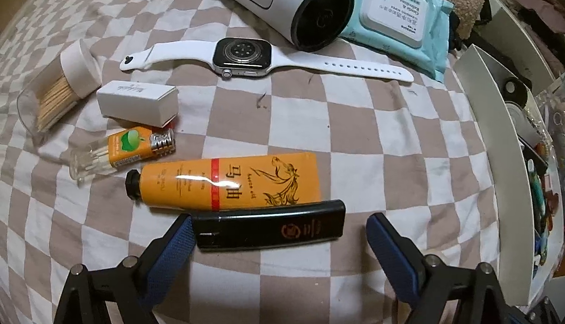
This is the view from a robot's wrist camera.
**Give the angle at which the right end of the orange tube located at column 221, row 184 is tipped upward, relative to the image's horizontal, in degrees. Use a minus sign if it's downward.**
3

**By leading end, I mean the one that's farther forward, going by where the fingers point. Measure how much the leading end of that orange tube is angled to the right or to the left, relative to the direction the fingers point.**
73 degrees to the right

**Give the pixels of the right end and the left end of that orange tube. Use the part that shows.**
column 318, row 177 and column 125, row 187

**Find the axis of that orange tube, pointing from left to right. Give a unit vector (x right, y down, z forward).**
x=0.95, y=-0.05, z=0.31

